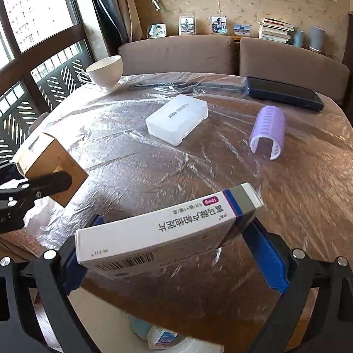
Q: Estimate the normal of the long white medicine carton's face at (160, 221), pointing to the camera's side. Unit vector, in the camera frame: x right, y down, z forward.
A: x=0.01, y=-0.54, z=-0.84
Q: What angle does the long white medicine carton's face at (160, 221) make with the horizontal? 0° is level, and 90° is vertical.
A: 8°.
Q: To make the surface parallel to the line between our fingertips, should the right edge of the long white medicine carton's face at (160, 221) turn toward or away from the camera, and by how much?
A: 0°.
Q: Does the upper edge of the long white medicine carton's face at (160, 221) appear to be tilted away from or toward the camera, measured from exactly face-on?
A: Away from the camera.
